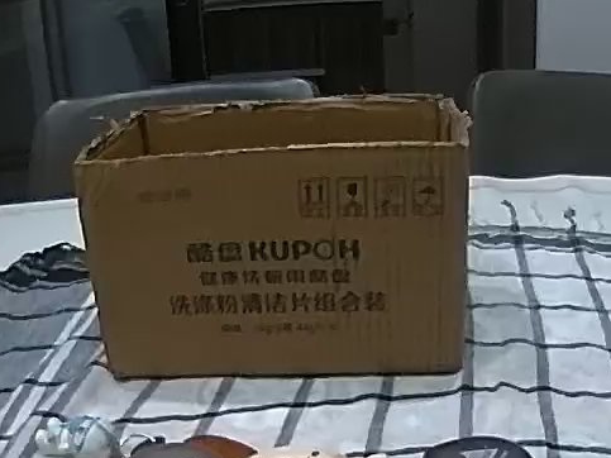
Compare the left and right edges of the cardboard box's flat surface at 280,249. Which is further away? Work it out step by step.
Normal (right, down, forward): (-0.12, 0.37, -0.92)
Result: The left edge.
